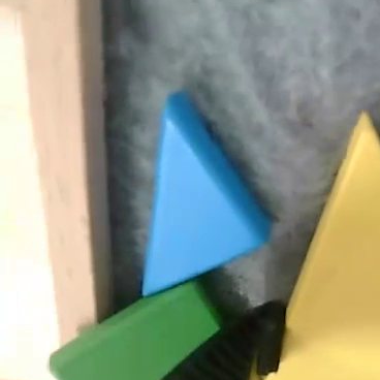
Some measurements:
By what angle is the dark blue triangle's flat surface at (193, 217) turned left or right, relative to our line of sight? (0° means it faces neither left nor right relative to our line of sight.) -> left by 21°
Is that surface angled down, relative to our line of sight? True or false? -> true
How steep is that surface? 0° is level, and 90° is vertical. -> 1°
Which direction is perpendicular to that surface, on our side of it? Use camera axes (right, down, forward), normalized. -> [-0.32, 0.46, -0.83]
